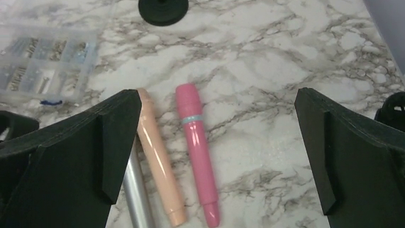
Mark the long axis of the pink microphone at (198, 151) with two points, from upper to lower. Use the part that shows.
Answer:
(185, 84) and (214, 227)
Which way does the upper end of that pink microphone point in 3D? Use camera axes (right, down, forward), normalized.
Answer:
x=-0.22, y=-0.96, z=0.18
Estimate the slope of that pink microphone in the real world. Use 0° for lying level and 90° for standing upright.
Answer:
4°
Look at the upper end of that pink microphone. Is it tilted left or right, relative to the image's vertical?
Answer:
left
